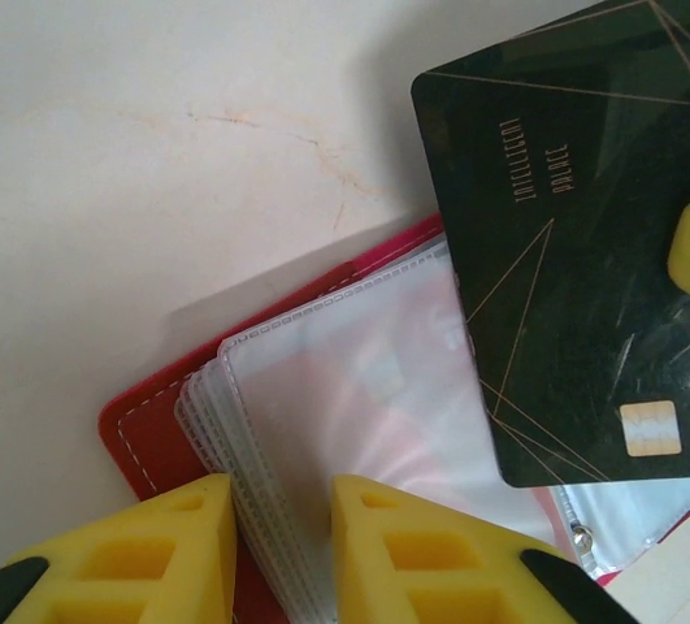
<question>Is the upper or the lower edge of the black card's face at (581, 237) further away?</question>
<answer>The lower edge.</answer>
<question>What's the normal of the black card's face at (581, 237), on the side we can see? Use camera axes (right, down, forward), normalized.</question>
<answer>x=-0.25, y=0.32, z=-0.91</answer>
